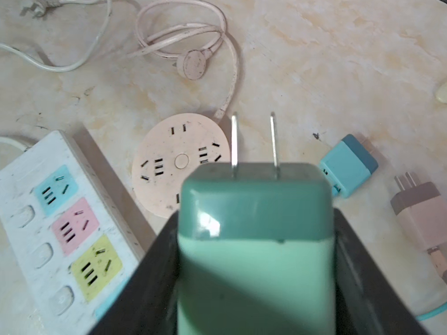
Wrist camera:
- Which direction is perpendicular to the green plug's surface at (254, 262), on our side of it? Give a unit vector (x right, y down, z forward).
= [-0.12, 0.24, -0.96]
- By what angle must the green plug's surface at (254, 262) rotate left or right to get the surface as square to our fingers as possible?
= Turn it 2 degrees right
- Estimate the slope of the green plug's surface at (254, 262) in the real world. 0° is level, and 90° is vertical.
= 31 degrees
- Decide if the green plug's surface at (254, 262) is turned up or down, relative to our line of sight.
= Down
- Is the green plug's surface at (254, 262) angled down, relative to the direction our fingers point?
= Nope
